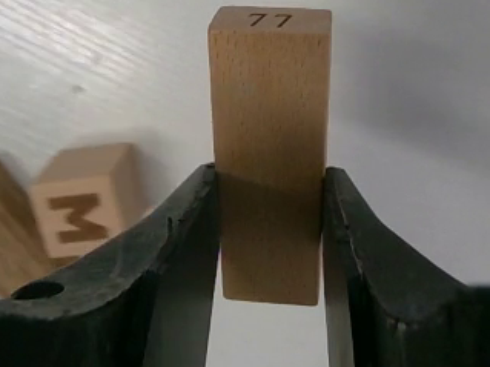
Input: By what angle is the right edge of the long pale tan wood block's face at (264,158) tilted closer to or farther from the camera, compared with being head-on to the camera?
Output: 4 deg closer
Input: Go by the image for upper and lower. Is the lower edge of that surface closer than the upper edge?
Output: No
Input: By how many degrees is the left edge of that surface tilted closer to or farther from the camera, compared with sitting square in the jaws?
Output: 1 deg farther
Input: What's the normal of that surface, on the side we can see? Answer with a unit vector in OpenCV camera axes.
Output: x=-0.09, y=0.57, z=-0.82
